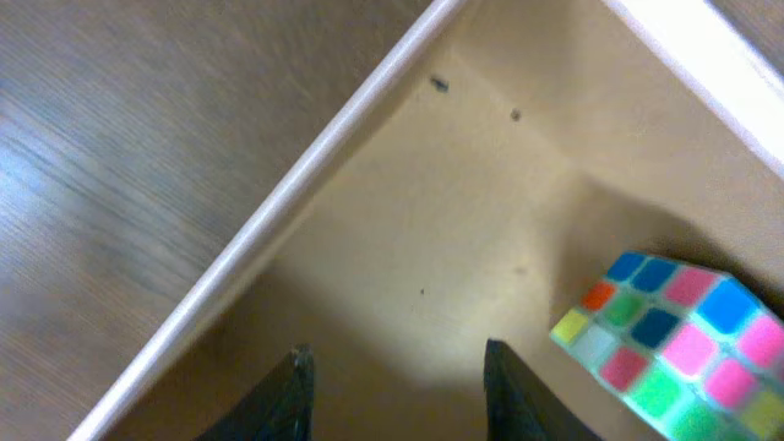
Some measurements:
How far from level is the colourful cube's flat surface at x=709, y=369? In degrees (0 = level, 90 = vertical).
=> 2 deg
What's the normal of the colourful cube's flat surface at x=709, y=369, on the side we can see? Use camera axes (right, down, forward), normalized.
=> (0.05, 0.03, -1.00)
